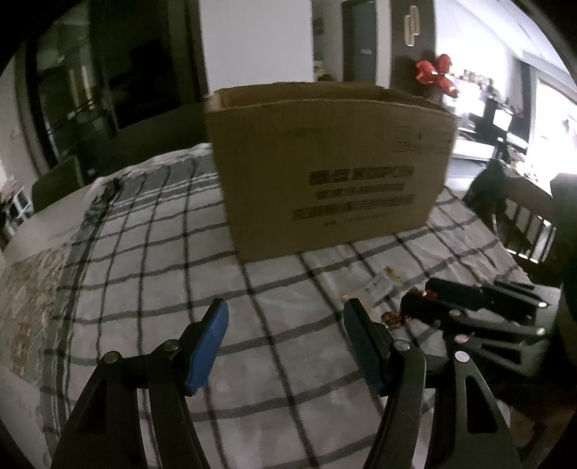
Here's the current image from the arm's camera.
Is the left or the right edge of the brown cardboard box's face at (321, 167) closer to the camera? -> Left
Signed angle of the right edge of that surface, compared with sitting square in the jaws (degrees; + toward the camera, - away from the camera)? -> -12
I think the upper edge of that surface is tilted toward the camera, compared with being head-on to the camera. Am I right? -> Yes
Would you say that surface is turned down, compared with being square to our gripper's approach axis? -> Yes
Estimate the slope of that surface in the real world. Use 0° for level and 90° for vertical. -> 88 deg
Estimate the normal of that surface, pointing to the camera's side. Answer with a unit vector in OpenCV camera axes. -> (0.21, 0.69, -0.69)
